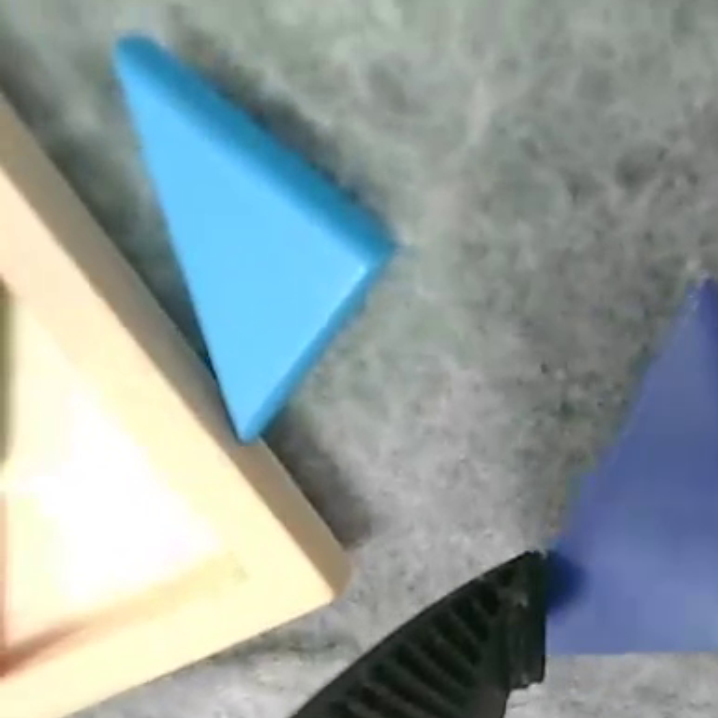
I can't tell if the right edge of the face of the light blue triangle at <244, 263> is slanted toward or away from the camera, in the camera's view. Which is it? Toward.
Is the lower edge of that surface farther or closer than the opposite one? Farther.
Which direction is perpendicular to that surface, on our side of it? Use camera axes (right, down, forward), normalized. x=-0.30, y=0.40, z=-0.87
